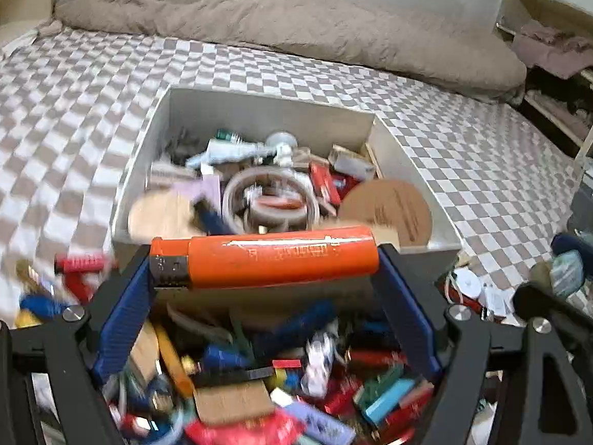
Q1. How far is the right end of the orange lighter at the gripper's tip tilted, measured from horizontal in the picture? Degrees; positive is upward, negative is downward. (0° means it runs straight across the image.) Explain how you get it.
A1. Ends: right (377, 247); left (149, 264)
Result: 4

